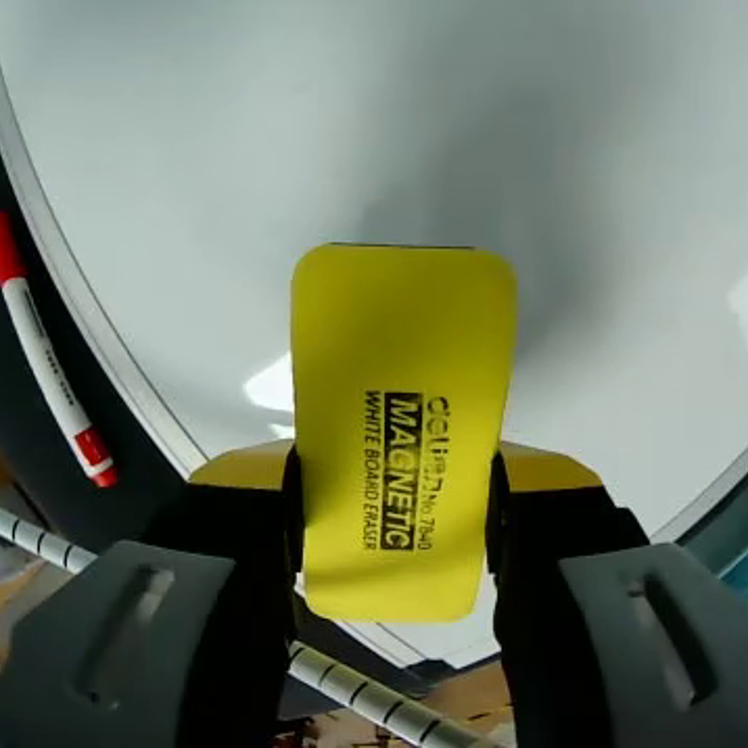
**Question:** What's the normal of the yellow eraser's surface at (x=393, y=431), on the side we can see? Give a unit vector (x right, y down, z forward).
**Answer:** x=-0.09, y=0.25, z=-0.96

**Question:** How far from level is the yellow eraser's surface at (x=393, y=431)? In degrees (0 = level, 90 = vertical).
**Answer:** 4 deg

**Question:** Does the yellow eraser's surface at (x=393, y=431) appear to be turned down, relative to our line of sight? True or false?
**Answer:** True

